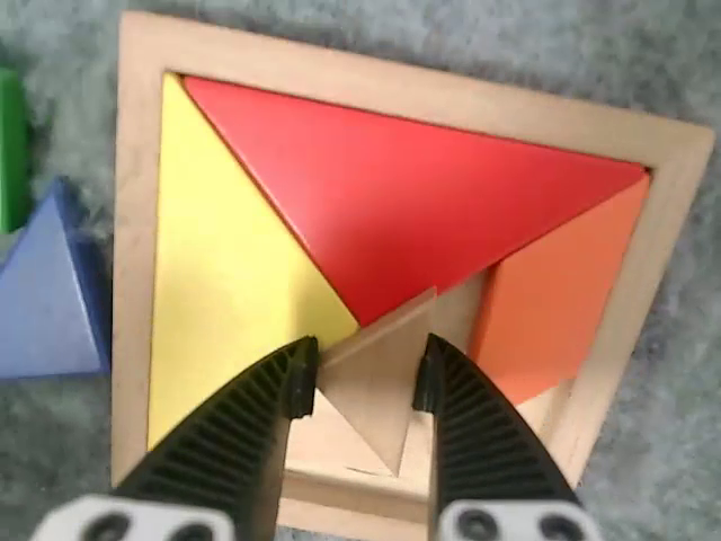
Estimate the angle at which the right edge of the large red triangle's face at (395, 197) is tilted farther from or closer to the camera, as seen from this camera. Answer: 0°
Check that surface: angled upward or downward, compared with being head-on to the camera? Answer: down
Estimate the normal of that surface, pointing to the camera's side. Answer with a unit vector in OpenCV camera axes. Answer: (-0.07, 0.30, -0.95)
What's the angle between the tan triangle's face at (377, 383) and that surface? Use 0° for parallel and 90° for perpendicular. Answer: 2°
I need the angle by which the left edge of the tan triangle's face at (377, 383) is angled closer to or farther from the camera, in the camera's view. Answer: farther by 4°
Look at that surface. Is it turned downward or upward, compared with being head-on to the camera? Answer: down
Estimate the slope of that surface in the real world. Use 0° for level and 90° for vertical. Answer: 4°
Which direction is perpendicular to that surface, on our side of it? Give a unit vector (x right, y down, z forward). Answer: (-0.09, 0.27, -0.96)
